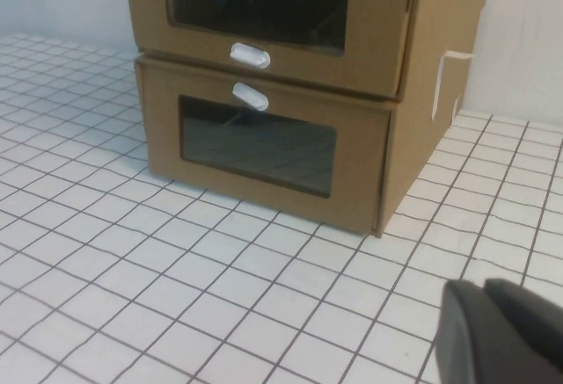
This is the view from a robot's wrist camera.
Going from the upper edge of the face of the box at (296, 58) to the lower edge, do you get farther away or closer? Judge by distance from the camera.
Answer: farther away
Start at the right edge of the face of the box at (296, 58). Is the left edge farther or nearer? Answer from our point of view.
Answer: farther
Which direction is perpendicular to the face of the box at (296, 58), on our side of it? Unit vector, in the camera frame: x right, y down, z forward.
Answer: [-0.47, 0.45, -0.76]
